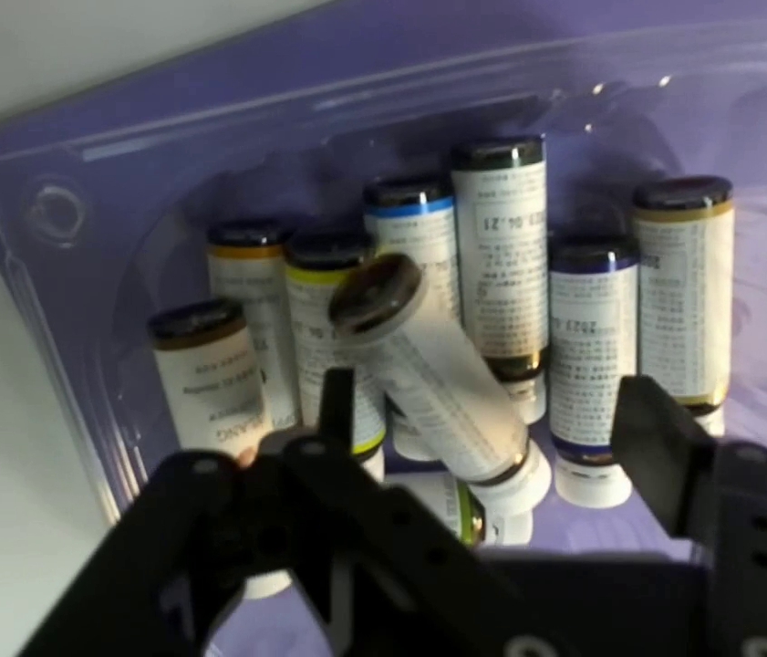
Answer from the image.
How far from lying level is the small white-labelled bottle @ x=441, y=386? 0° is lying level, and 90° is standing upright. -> 9°
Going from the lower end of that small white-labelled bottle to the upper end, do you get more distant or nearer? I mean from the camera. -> nearer
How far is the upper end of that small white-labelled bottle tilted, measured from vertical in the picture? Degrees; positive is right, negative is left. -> -37
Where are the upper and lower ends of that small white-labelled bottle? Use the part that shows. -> x=354, y=271 and x=534, y=508
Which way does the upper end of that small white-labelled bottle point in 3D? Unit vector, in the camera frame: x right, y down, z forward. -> x=-0.55, y=-0.72, z=-0.42
